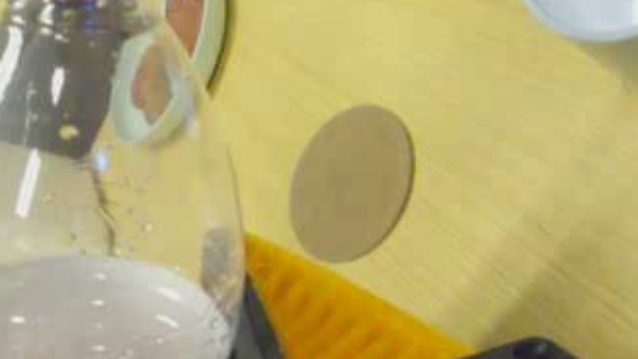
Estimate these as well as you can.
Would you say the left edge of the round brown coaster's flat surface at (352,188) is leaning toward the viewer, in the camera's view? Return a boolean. false
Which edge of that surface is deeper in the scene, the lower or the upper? upper
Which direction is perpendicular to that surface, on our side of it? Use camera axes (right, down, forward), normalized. x=-0.79, y=-0.26, z=-0.56
